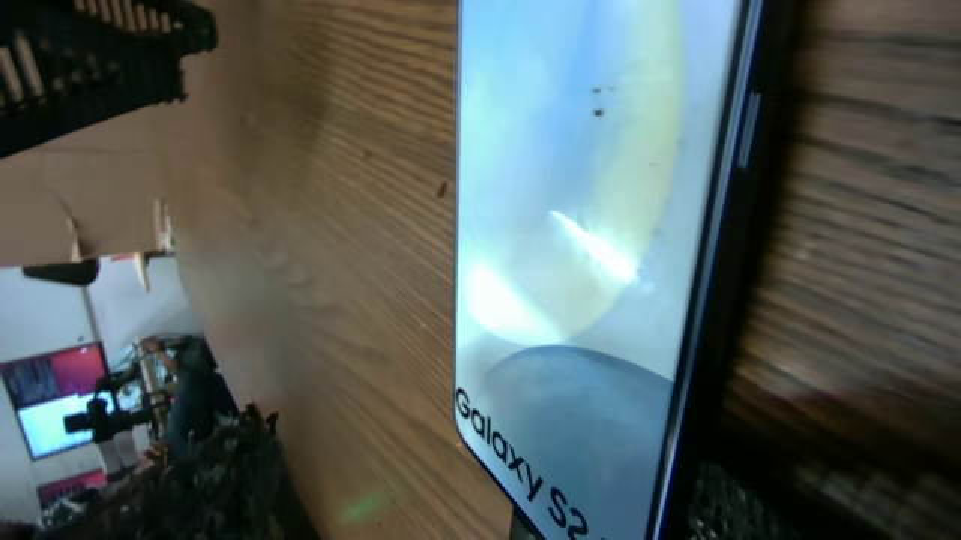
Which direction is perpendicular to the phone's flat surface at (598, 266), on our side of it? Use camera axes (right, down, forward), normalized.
(-0.79, 0.16, -0.59)

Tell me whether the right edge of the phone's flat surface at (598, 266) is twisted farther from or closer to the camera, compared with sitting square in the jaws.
Closer.

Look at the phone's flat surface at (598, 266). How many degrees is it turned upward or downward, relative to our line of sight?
12 degrees down.

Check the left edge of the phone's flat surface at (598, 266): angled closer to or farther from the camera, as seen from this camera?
Farther.

